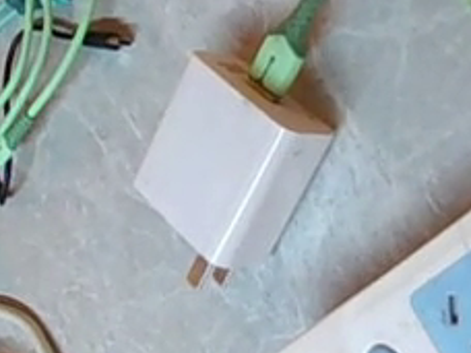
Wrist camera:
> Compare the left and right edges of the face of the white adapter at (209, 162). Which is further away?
Left
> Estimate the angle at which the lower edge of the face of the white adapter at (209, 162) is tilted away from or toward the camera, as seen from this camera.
Toward by 1°
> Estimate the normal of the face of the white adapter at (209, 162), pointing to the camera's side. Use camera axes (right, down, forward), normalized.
(-0.65, 0.00, -0.76)
